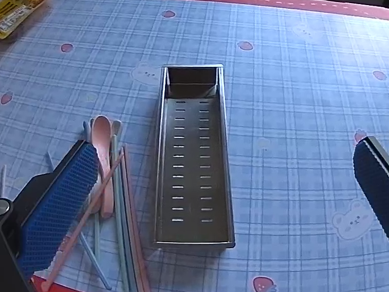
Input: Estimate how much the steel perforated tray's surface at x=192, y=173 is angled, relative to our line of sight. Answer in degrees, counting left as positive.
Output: 2
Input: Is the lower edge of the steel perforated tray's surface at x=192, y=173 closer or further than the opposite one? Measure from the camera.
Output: Closer.
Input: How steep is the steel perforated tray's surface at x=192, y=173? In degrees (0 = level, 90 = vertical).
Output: 0 degrees.
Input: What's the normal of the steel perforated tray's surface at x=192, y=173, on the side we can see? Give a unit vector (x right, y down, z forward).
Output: (-0.02, -0.49, -0.87)
